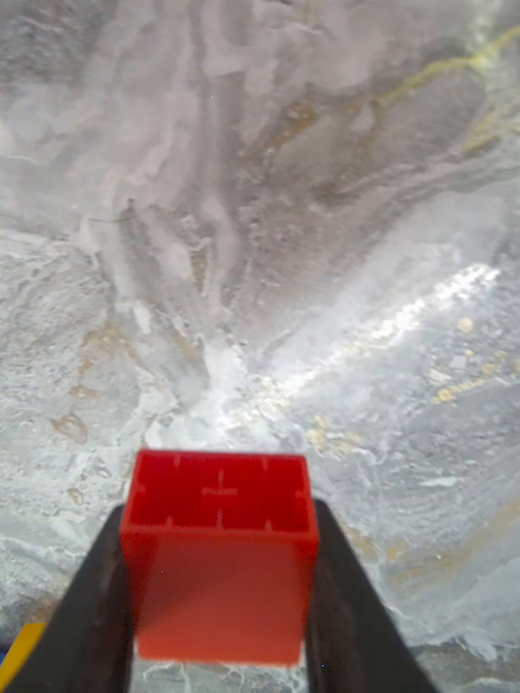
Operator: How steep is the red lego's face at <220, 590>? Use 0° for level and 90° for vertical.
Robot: 12°
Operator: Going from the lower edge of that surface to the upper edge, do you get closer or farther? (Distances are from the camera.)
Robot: Closer
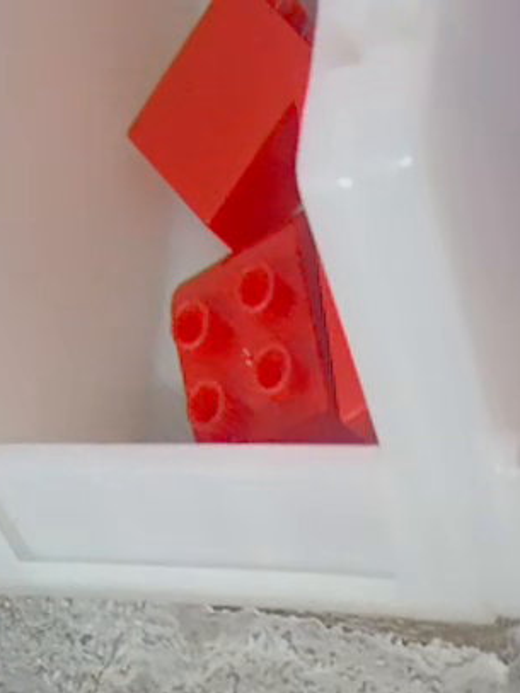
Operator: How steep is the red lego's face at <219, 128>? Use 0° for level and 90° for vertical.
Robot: 3°
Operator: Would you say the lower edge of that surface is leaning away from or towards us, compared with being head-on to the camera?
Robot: Towards
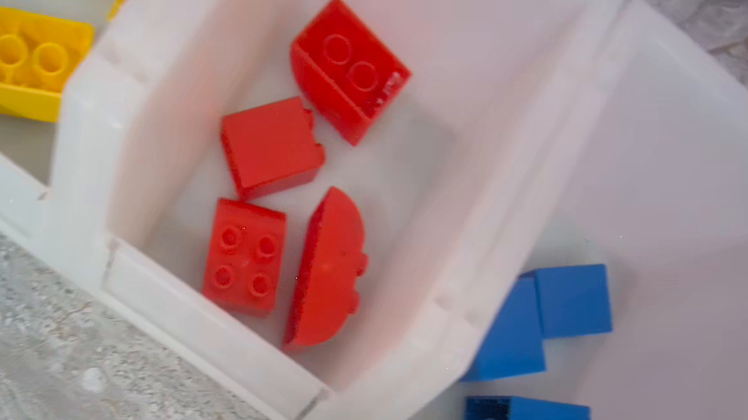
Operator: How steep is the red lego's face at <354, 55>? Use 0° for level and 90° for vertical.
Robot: 7°
